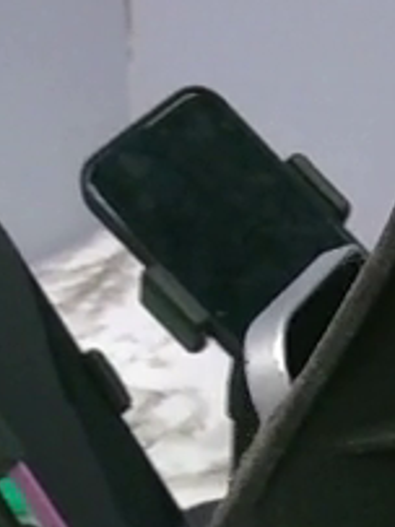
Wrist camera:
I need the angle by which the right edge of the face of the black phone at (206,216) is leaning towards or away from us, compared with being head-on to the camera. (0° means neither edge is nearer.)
away from us by 5°
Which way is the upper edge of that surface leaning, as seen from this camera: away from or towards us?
away from us
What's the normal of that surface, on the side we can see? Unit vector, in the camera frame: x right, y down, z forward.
(0.07, -0.42, -0.90)
